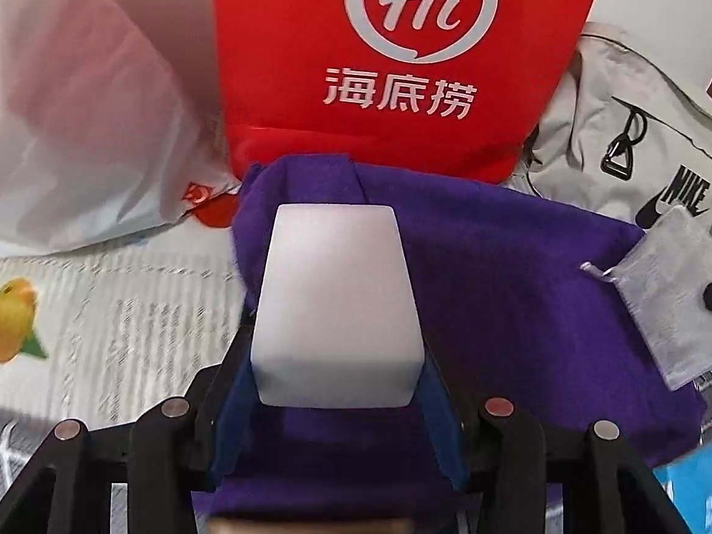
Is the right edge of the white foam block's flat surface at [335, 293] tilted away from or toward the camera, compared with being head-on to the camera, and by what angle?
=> Away from the camera by 2 deg.
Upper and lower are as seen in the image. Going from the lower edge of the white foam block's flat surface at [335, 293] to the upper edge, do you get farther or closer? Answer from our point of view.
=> Farther.
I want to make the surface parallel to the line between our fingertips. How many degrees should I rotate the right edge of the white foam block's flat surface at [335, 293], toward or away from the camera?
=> Turn it toward the camera by 1 deg.
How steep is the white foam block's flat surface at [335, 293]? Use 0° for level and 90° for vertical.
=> 15 deg.
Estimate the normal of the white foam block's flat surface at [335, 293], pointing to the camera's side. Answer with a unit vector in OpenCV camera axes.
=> (0.06, -0.73, -0.68)
